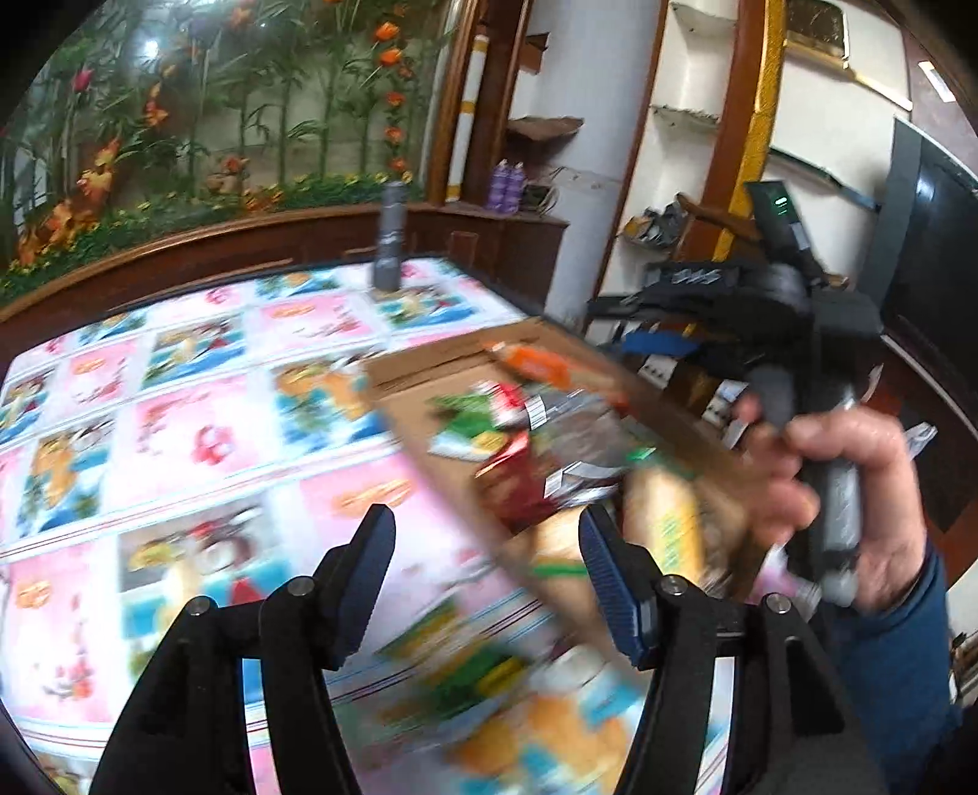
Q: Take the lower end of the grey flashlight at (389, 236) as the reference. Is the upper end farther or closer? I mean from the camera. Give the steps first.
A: Ends: upper (397, 181); lower (383, 292)
Axis, lower to upper (right, down, forward): (0.19, -0.83, -0.52)
Result: Closer
